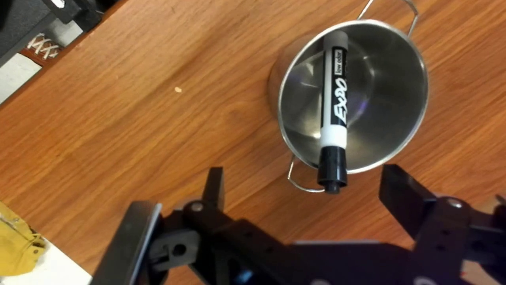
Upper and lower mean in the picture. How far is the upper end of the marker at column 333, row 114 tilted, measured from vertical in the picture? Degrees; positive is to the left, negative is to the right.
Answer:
-2
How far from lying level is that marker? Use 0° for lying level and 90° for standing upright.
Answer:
30°
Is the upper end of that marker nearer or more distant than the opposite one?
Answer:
more distant
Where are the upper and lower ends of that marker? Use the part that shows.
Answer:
column 335, row 31 and column 331, row 193
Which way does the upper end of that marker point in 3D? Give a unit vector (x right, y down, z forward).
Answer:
x=0.09, y=-0.97, z=0.22
